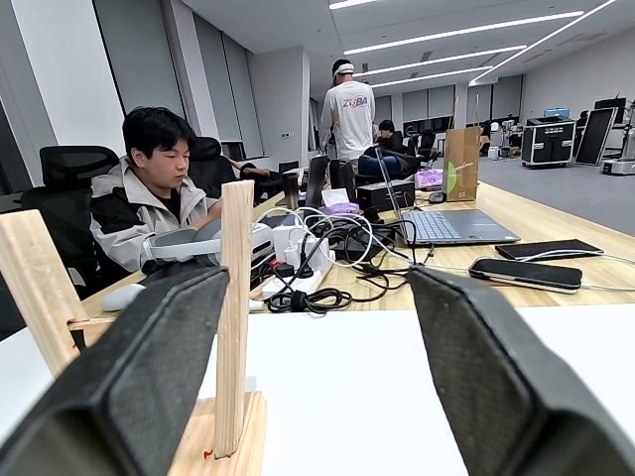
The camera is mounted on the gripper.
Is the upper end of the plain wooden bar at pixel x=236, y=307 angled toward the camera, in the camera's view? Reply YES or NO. YES
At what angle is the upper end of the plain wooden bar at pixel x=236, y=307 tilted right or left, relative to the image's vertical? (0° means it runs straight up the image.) 3 degrees right
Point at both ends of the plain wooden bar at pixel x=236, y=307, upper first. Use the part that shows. x=241, y=179 and x=229, y=456
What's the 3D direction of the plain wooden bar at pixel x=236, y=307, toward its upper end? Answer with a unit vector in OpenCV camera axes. [0.08, -0.99, -0.07]
